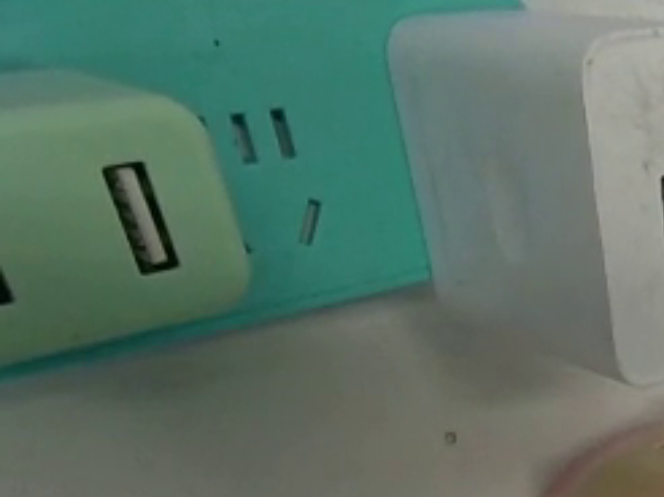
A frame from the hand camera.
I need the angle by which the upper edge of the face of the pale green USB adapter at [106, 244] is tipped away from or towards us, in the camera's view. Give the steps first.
Normal (right, down, forward): [0.47, 0.09, -0.88]
Result: 6 deg towards
